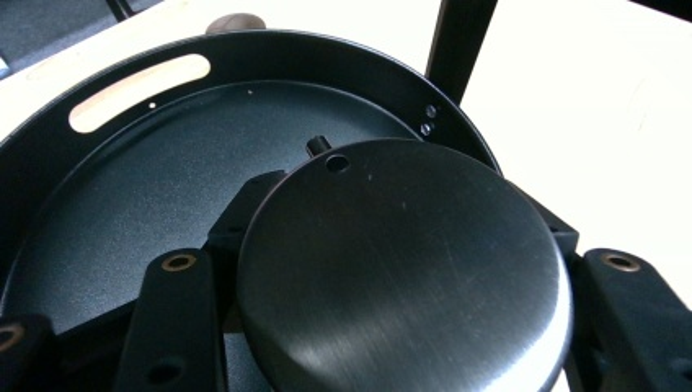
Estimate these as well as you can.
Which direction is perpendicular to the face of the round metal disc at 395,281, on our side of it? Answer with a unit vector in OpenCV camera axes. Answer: [-0.06, -0.60, -0.80]
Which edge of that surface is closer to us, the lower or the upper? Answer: lower
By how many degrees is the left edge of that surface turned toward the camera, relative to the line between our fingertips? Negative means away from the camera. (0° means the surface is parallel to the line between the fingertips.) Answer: -3
